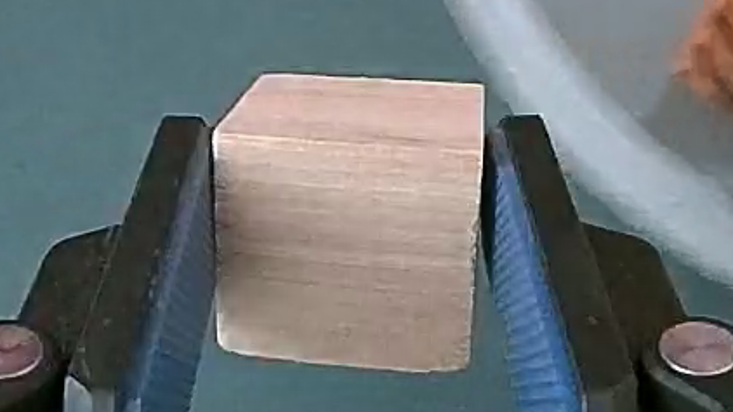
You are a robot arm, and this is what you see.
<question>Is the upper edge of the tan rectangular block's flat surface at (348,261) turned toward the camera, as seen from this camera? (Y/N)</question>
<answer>Y</answer>
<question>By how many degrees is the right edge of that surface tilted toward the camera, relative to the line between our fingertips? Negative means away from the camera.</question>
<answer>11</answer>
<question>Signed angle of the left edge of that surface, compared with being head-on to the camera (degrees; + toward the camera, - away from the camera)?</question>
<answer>-14</answer>
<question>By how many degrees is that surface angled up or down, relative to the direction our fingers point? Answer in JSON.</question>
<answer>{"direction": "down", "degrees": 2}</answer>
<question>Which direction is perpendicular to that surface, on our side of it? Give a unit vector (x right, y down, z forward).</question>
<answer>(-0.18, 0.56, -0.81)</answer>
